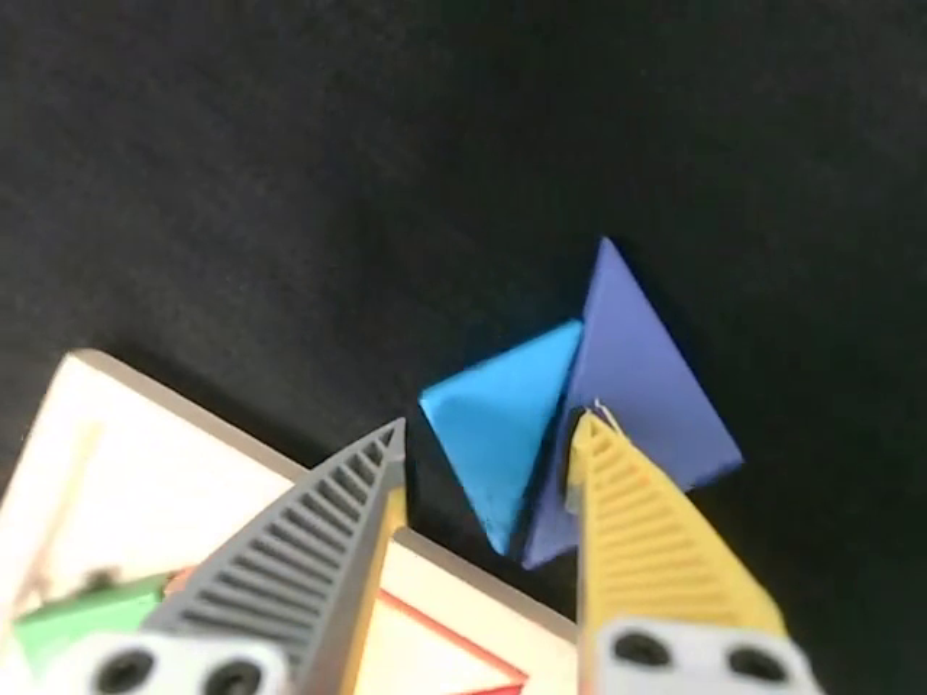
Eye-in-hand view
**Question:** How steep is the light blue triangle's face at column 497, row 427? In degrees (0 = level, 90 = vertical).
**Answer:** 4 deg

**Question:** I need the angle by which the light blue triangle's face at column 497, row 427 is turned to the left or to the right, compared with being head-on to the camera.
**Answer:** right by 3 deg

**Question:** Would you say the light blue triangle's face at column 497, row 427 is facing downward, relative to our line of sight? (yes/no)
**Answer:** yes

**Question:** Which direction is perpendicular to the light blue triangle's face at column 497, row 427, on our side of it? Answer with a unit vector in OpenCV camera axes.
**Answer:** x=0.00, y=0.12, z=-0.99

